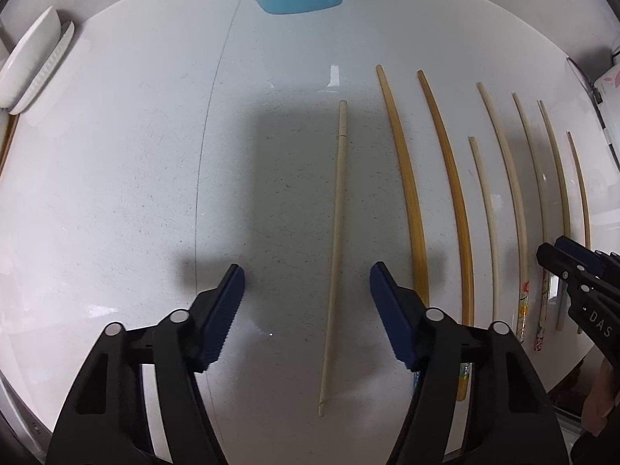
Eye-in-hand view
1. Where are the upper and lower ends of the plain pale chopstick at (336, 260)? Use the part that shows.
(342, 100) and (319, 416)
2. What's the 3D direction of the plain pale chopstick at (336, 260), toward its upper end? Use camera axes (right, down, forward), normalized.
[0.07, -0.99, 0.08]
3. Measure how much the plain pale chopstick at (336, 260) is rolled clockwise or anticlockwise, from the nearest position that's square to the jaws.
Clockwise by 5 degrees
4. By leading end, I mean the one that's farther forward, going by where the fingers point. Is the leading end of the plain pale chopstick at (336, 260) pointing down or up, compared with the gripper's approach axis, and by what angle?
Up by 65 degrees
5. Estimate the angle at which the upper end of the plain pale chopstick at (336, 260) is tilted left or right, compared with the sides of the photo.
Right by 4 degrees
